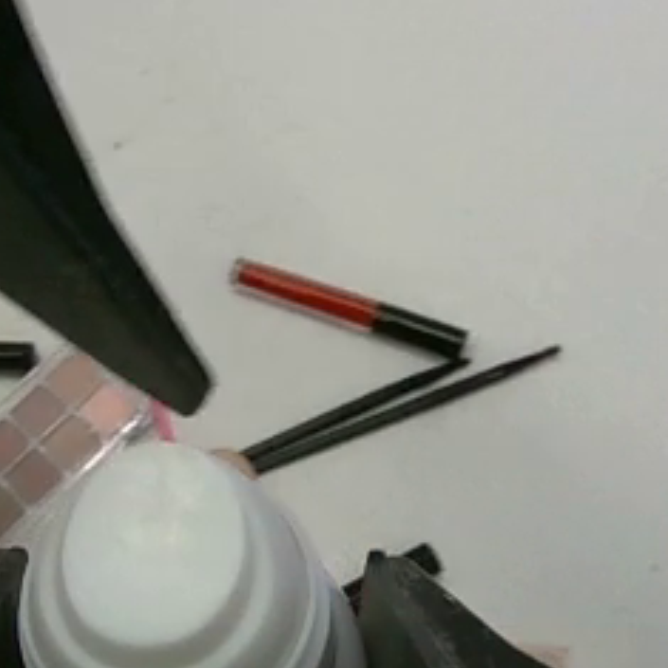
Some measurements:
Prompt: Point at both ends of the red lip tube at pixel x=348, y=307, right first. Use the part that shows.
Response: x=465, y=346 and x=233, y=270

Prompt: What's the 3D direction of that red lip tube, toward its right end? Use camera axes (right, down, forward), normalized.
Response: x=0.93, y=0.31, z=-0.21

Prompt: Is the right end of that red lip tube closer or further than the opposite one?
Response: closer

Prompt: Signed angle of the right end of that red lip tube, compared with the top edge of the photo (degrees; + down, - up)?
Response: 18

